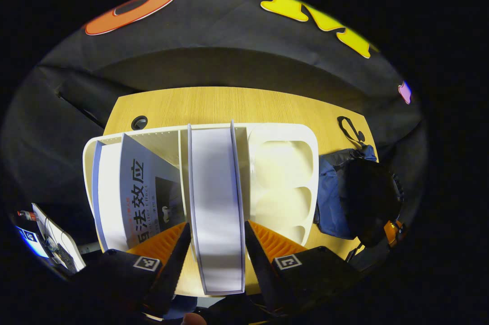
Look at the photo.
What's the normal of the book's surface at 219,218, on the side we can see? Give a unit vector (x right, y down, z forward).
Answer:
(0.17, -0.24, -0.96)
